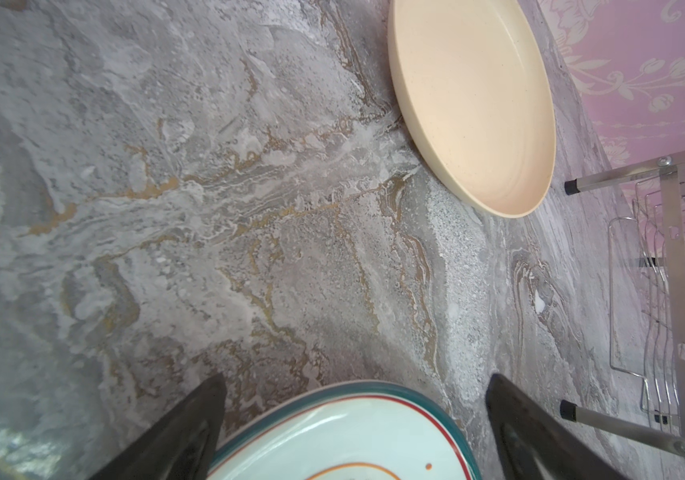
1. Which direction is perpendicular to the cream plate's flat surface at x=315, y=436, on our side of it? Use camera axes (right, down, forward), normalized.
x=0.46, y=0.33, z=-0.83
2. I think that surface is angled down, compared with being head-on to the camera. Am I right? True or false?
True.
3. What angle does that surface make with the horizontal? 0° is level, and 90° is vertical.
25 degrees.
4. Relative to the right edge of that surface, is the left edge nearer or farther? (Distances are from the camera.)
Nearer.
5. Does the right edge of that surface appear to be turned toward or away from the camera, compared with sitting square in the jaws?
Away.
